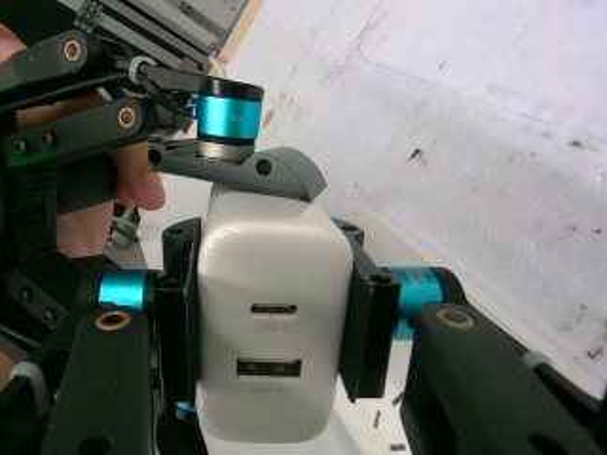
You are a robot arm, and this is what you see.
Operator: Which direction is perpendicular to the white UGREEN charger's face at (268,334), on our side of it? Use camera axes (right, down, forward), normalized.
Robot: x=0.20, y=0.29, z=-0.94
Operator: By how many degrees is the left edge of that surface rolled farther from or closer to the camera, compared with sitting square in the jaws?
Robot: 0 degrees
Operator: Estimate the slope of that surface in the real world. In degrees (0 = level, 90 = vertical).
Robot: 65 degrees
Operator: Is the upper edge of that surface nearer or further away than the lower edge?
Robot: nearer
